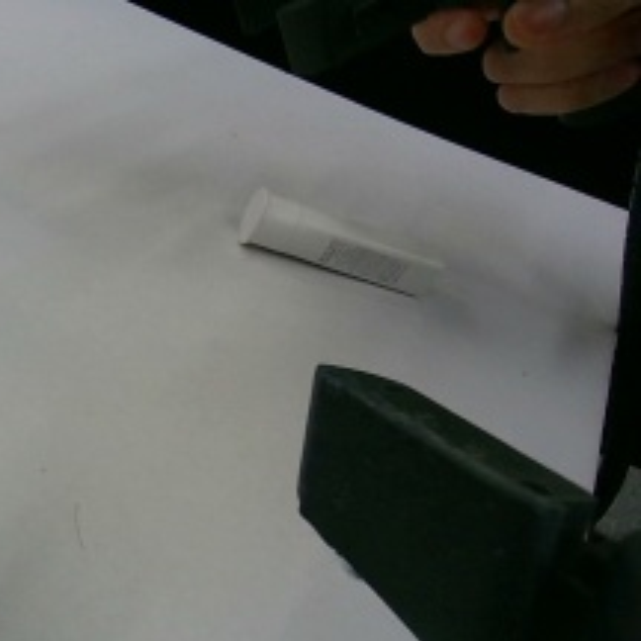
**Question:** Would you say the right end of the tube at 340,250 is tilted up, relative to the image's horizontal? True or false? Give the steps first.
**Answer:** Ends: right 447,289; left 244,214
Result: False.

